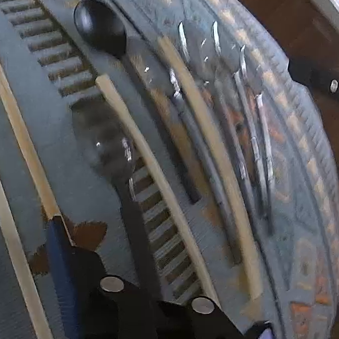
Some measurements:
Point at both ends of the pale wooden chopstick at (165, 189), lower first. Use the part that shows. (215, 307) and (99, 75)
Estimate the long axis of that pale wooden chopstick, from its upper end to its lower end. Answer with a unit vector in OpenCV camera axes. (0.48, 0.87, 0.09)
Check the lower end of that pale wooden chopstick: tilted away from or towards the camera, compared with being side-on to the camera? away
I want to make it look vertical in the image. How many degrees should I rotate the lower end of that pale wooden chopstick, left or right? turn it left by 26°
